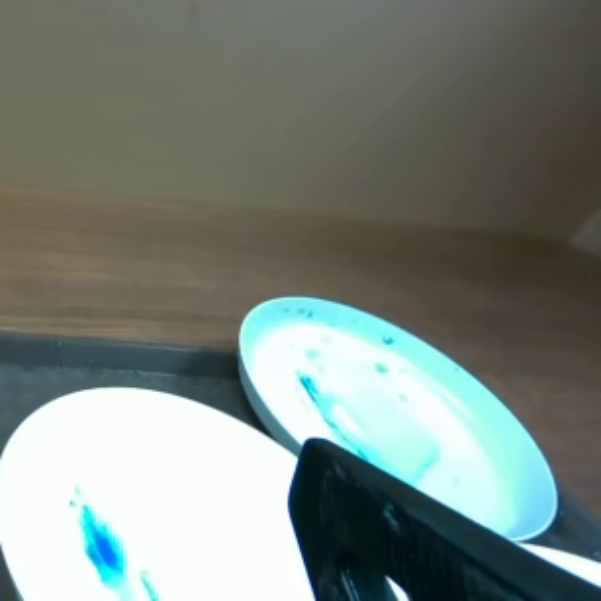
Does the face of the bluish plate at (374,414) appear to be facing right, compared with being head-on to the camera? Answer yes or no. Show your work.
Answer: Normal (right, down, forward): [0.46, -0.75, -0.47]
Result: yes
